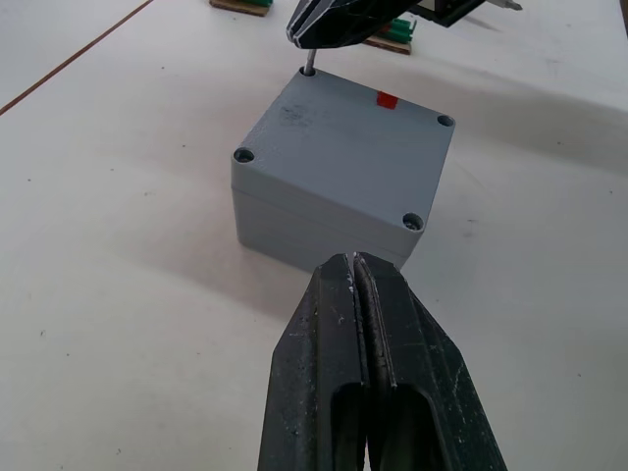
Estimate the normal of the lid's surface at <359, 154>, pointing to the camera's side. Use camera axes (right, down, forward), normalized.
[0.13, -0.57, -0.82]
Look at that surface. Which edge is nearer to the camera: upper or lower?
lower
